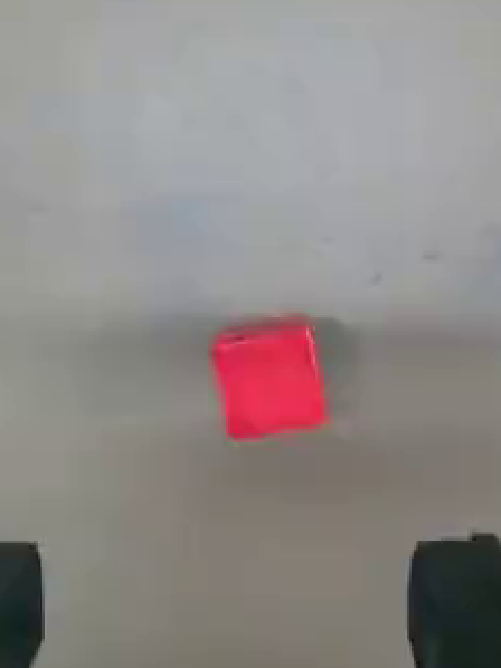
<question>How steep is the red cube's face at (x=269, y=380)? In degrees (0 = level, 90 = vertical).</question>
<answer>5 degrees</answer>
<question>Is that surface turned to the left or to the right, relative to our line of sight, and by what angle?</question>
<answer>To the right by 2 degrees</answer>
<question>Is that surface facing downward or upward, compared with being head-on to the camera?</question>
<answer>Downward</answer>
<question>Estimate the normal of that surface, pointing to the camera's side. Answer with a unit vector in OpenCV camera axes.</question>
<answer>(0.01, 0.09, -1.00)</answer>
